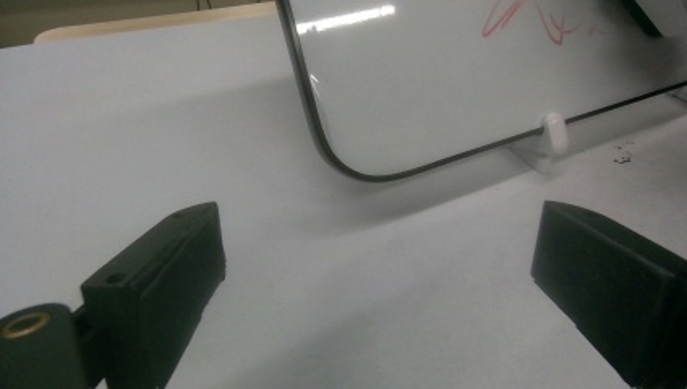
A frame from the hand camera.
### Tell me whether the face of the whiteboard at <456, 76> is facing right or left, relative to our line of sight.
right

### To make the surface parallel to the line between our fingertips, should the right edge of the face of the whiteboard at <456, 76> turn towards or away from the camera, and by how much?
turn it towards the camera by 20°

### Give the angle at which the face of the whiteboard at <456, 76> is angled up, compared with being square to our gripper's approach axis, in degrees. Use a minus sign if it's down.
14

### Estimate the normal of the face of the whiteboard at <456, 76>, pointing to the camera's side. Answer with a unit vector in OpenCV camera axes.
x=0.33, y=0.06, z=-0.94

